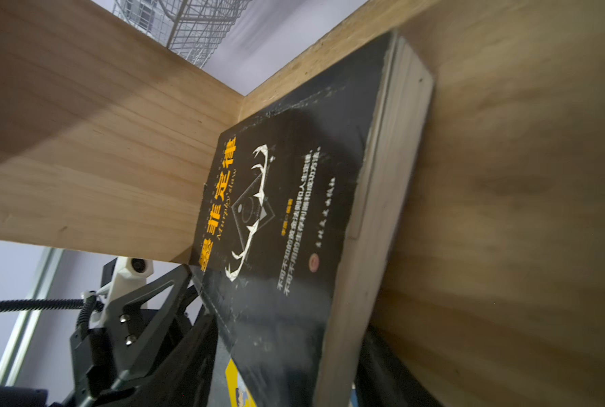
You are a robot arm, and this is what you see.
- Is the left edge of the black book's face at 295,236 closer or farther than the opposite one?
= farther
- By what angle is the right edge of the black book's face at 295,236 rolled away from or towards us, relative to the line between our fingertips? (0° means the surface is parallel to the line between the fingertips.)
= towards us by 56 degrees
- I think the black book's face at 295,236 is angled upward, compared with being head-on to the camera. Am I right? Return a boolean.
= true
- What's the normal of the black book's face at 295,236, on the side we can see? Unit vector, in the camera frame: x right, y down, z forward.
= x=-0.78, y=-0.23, z=-0.59
